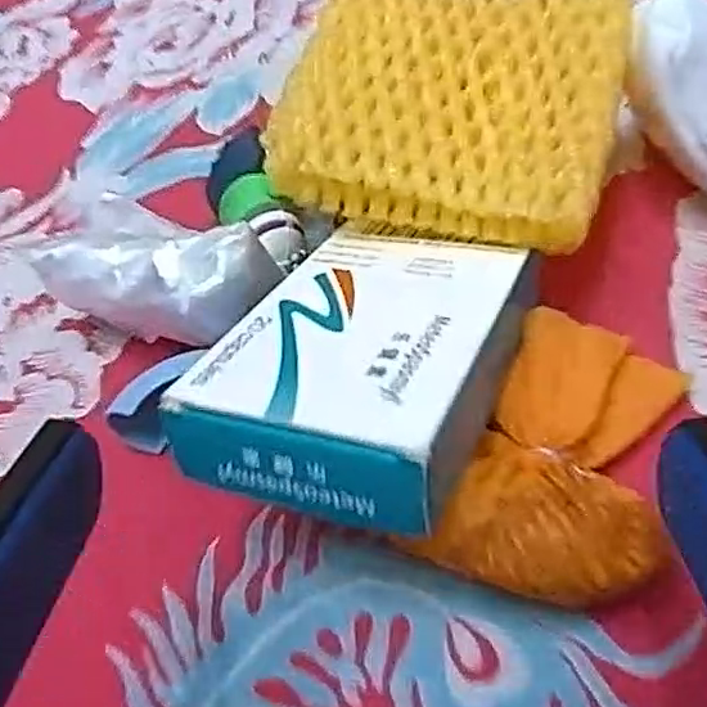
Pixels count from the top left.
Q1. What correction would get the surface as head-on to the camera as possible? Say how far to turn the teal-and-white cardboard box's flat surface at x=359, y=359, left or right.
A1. Turn it right by 7 degrees.

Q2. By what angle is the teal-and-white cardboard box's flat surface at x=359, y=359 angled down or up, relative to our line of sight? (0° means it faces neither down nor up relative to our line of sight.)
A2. Up by 55 degrees.

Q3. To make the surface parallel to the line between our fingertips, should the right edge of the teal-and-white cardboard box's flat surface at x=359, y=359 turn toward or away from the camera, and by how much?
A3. Turn it away from the camera by 4 degrees.

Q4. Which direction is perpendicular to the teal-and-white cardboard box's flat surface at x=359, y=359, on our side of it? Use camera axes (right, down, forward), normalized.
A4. [-0.08, -0.82, -0.57]

